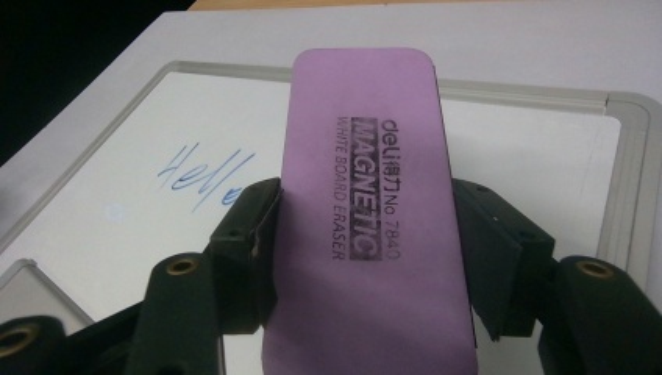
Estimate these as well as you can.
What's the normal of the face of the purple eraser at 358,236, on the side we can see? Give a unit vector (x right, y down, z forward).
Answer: x=-0.12, y=-0.37, z=-0.92
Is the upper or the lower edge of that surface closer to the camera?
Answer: lower
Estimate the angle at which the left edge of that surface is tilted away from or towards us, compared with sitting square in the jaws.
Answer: 7 deg away
